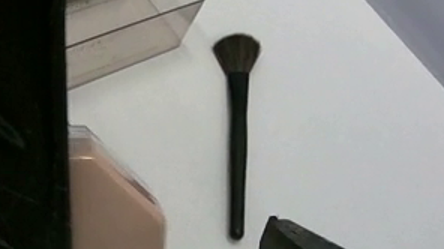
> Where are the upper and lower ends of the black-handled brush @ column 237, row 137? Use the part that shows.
column 237, row 34 and column 237, row 240
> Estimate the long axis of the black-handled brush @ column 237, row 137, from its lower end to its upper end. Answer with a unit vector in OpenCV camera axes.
[0.01, -0.83, 0.56]
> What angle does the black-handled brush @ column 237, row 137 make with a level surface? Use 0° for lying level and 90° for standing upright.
0 deg.
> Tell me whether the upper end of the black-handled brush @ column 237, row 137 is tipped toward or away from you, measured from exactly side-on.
Away.
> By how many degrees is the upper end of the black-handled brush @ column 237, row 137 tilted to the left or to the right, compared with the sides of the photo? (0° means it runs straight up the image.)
0 deg.
